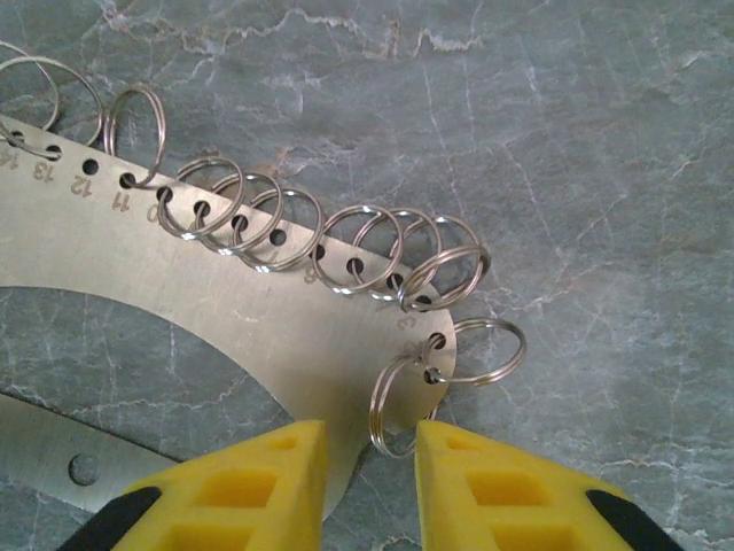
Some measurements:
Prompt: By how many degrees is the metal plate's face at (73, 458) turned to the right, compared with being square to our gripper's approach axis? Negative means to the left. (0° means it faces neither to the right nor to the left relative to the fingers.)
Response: -1

